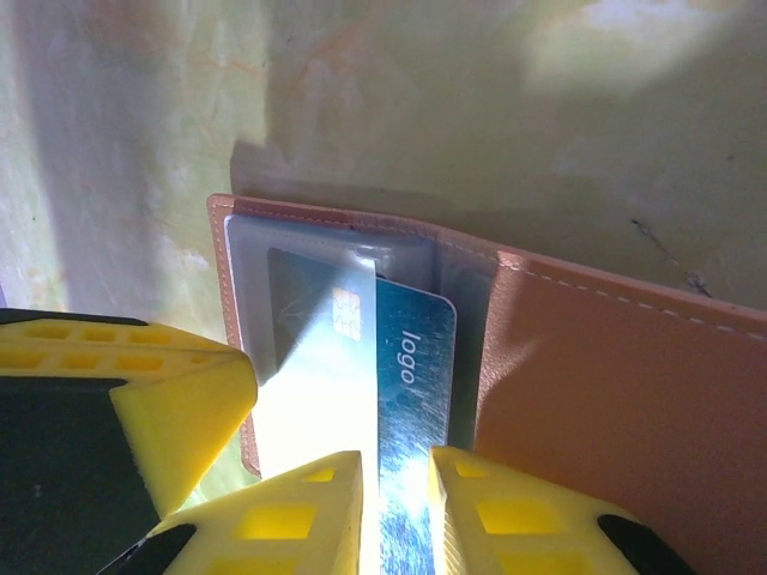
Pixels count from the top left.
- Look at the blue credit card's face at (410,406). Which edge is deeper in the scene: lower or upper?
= the lower edge
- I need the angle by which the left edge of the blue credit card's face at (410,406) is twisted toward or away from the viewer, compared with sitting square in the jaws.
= 34° away from the viewer
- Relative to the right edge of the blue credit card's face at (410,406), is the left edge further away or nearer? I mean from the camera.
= further away
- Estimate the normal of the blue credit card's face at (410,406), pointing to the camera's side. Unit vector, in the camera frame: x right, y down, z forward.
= (-0.57, 0.32, -0.76)
